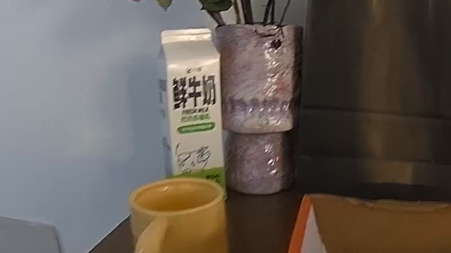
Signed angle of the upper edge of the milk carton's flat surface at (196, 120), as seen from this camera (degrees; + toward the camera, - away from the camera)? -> 9
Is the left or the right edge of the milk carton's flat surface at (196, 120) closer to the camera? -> the left edge
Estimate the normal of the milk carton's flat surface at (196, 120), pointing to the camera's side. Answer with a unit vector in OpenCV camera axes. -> x=0.33, y=0.17, z=-0.93
